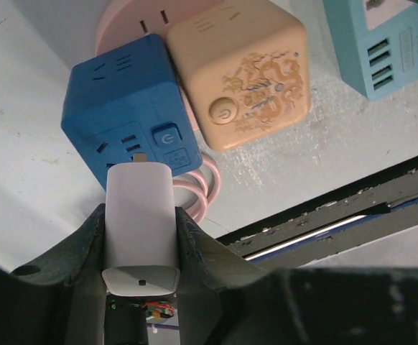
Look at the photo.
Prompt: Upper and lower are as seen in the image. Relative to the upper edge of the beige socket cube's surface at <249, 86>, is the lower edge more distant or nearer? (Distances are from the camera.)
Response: more distant

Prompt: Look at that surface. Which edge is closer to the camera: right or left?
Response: the left edge

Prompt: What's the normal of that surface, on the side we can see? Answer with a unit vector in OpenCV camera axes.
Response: x=0.26, y=0.66, z=-0.71

